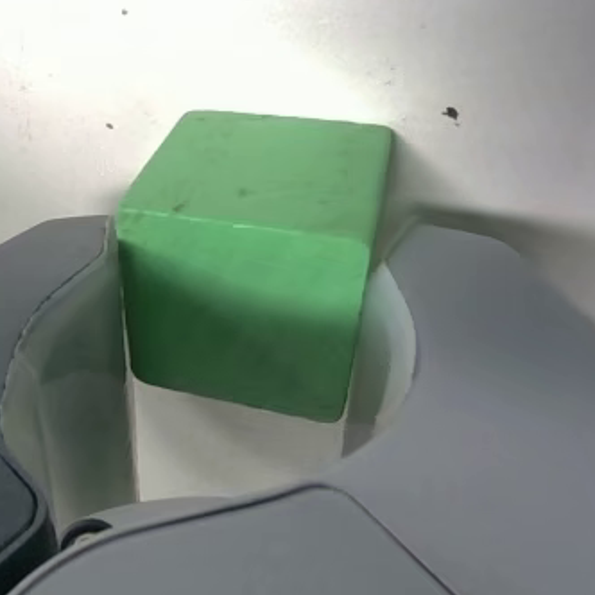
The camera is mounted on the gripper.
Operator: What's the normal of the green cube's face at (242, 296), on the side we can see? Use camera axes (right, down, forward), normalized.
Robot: x=-0.19, y=0.48, z=-0.86
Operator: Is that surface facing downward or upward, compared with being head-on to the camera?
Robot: Downward.
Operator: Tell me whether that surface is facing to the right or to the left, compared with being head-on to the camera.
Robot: To the left.
